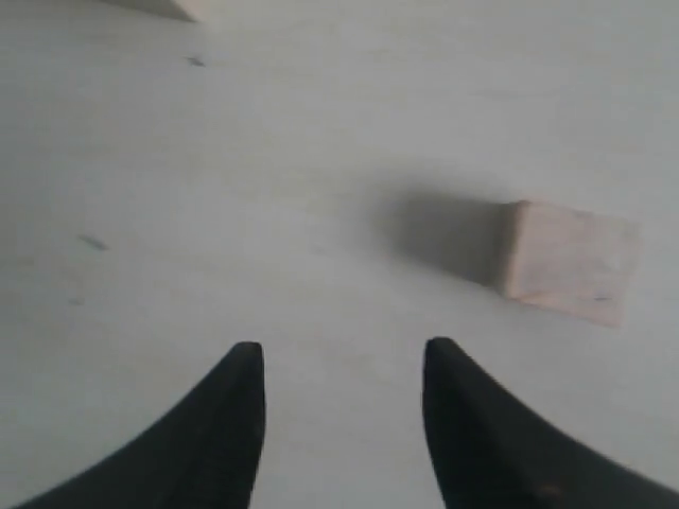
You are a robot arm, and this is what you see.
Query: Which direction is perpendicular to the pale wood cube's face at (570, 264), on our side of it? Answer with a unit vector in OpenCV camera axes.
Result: [-0.17, 0.04, -0.98]
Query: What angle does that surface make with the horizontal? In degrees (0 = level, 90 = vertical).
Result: 1°
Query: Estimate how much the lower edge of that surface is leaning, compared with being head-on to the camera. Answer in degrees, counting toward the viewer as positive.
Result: -3
